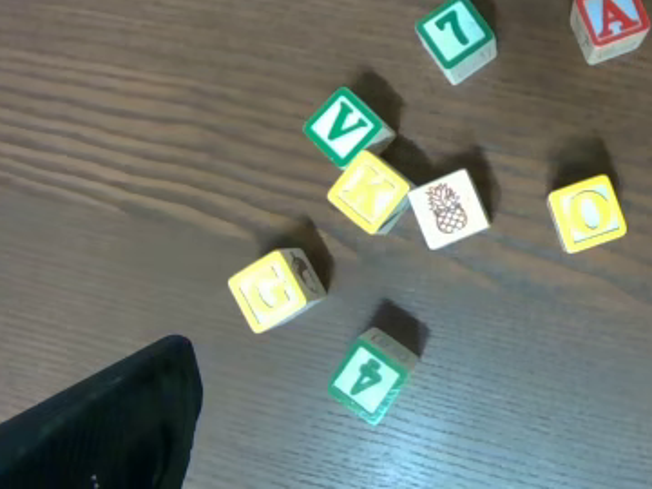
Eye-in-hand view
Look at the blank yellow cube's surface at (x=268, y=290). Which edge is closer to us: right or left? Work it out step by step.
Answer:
Normal (right, down, forward): (-0.32, 0.03, -0.95)
Result: right
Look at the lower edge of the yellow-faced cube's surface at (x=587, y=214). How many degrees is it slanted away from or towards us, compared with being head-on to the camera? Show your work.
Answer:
Normal (right, down, forward): (-0.33, 0.04, -0.94)
Result: 0°
